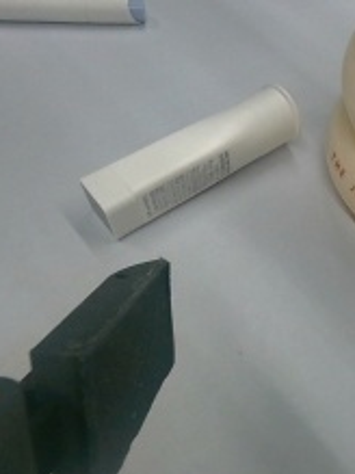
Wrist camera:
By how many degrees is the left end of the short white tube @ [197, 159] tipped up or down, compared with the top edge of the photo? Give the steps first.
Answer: Ends: left [95, 211]; right [296, 108]
Result: down by 27°
